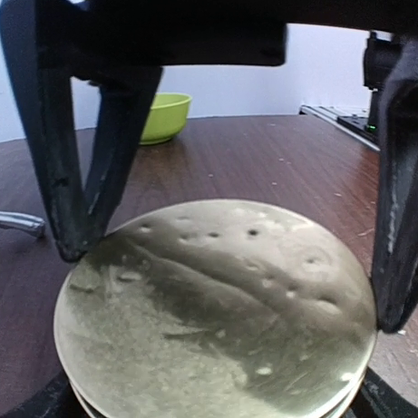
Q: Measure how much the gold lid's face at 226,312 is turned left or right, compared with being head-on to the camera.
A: left by 2 degrees
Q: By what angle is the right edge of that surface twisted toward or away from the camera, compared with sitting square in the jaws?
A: toward the camera by 3 degrees
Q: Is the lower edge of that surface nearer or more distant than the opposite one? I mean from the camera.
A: nearer
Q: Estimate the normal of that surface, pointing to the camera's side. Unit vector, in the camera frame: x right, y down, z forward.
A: (-0.06, -0.81, -0.59)
